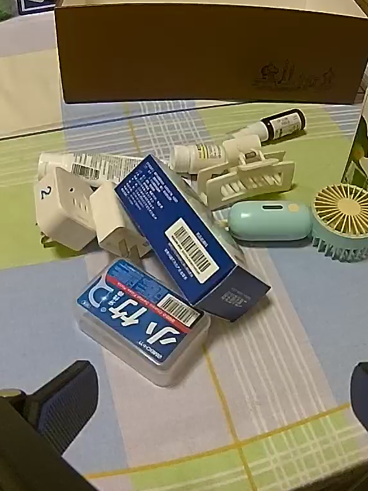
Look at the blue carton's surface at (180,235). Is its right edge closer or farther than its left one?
Closer
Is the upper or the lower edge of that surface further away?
Upper
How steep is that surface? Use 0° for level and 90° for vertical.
36 degrees
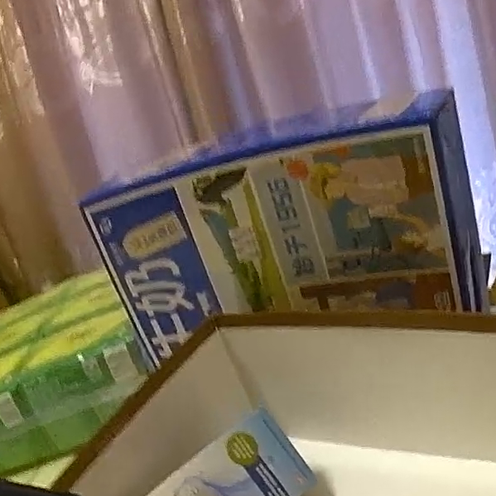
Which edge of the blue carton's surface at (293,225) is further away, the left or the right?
Left
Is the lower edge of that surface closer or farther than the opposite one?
Farther
